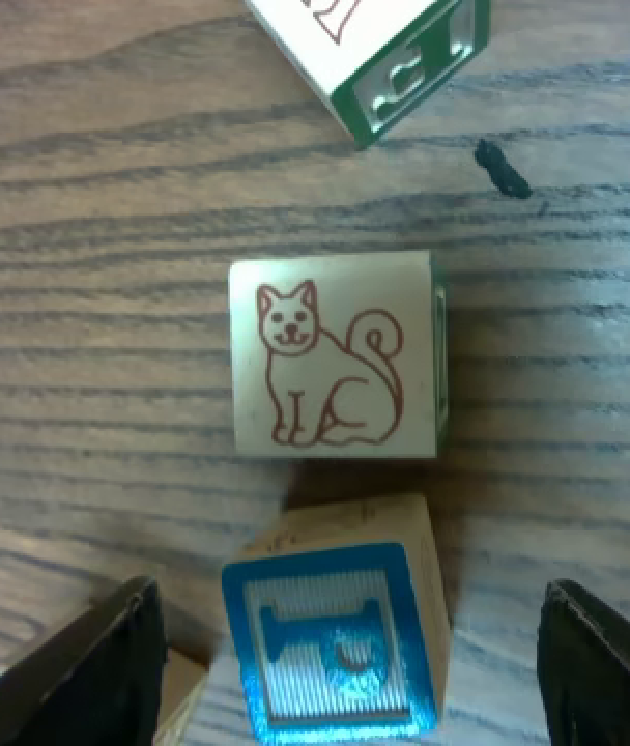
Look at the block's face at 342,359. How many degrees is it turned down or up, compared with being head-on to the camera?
2° down

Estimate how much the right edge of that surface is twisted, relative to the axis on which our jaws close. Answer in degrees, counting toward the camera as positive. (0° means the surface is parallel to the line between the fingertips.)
10

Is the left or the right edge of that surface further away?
left

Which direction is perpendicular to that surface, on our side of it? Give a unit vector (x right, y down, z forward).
(-0.23, 0.06, -0.97)

